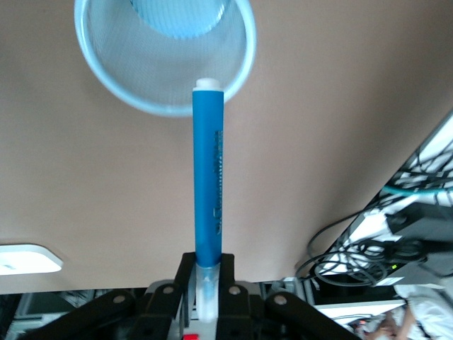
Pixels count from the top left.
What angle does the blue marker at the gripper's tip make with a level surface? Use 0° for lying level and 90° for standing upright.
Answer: 37°
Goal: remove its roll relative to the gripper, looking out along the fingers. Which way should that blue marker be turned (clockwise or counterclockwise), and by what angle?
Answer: Turn it 2° counterclockwise
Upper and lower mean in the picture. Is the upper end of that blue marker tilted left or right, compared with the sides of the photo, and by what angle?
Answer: 1° right
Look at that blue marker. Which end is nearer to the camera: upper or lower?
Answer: Upper
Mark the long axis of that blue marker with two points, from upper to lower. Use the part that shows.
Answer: [210, 78] and [207, 321]
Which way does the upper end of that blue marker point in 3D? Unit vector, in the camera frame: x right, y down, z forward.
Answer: x=0.03, y=-0.97, z=-0.26
